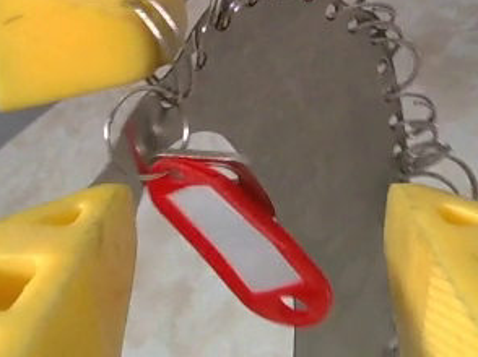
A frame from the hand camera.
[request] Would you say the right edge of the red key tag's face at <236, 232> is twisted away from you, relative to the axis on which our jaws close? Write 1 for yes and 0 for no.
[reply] 0
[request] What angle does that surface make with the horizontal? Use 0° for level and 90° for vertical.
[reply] 82 degrees
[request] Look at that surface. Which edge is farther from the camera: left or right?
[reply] Left
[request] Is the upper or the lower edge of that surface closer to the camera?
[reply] Upper
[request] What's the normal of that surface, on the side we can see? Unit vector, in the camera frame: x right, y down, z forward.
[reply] (-0.17, 0.67, -0.72)
